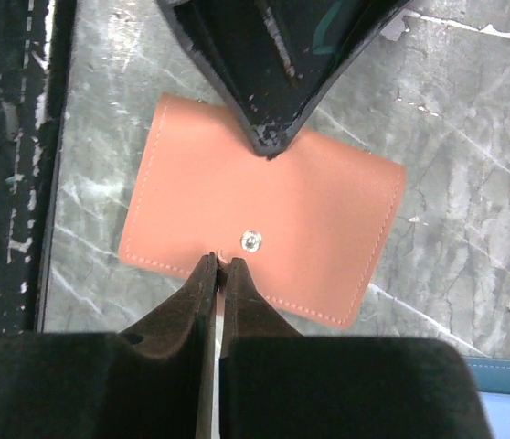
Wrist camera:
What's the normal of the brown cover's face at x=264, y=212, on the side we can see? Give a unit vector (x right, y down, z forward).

x=0.01, y=0.18, z=-0.98

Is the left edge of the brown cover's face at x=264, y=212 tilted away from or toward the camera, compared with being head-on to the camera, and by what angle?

2 deg toward

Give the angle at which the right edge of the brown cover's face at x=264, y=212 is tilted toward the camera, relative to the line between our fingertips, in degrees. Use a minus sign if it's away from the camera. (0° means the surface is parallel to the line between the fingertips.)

1

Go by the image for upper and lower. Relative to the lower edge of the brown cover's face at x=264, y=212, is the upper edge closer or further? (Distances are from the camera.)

closer

